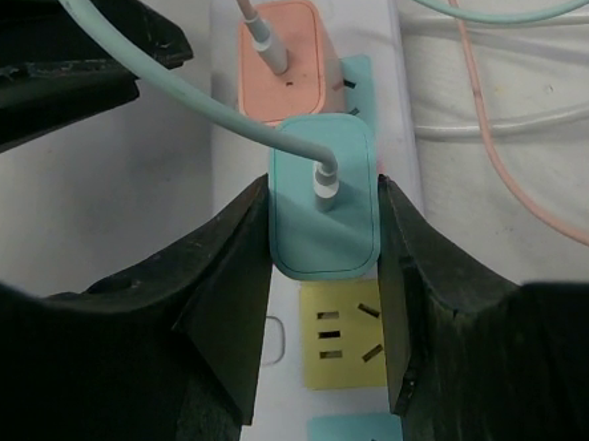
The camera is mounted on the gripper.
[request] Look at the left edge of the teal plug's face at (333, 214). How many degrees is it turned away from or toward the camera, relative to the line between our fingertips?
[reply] Away by 2°
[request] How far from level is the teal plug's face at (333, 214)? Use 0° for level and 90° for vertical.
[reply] 6°
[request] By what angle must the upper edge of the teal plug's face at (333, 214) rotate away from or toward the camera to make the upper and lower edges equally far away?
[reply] Turn it toward the camera by 7°
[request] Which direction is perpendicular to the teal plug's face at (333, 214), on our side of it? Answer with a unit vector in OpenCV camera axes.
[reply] x=-0.14, y=-0.11, z=-0.98
